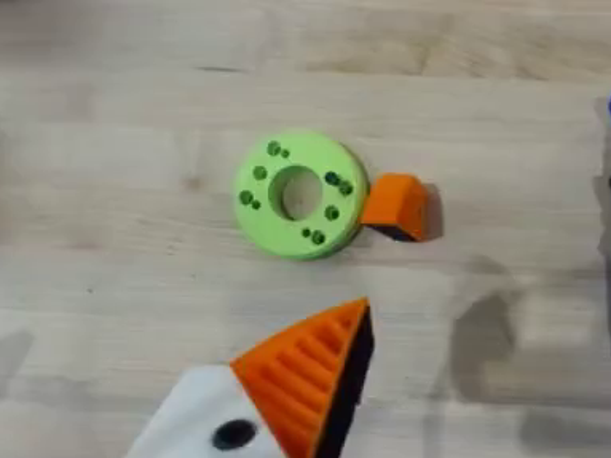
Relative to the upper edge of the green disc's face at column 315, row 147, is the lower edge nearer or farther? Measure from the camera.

Nearer.

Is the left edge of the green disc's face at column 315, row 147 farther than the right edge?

Yes.

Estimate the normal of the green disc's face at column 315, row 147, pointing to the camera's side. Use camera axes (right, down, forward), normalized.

x=-0.36, y=-0.13, z=-0.93

